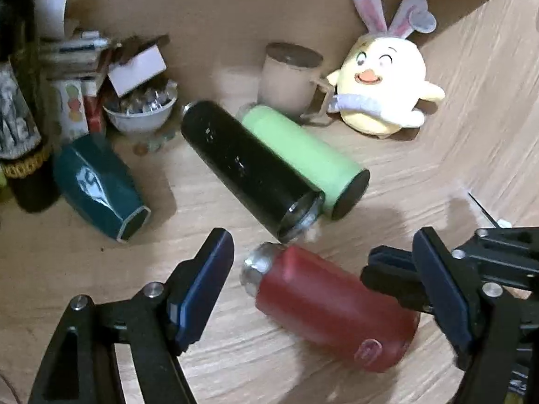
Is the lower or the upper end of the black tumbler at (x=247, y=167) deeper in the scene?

The upper end.

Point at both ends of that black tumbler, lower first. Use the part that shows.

(x=307, y=229) and (x=190, y=103)

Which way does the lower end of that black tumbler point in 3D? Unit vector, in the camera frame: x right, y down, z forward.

x=0.61, y=0.64, z=-0.47

